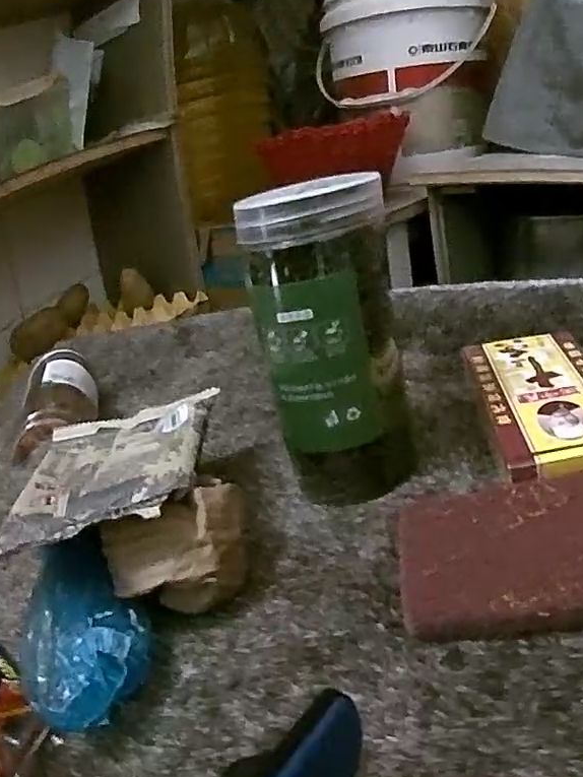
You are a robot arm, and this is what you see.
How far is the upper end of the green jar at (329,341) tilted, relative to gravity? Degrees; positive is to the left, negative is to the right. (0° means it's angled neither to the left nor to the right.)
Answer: -2
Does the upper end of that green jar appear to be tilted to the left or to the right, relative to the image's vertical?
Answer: left
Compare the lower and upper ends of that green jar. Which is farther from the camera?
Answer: lower
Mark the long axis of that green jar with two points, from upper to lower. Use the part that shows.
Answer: (306,182) and (365,499)
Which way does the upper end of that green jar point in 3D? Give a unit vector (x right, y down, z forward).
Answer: [-0.24, -0.92, -0.32]
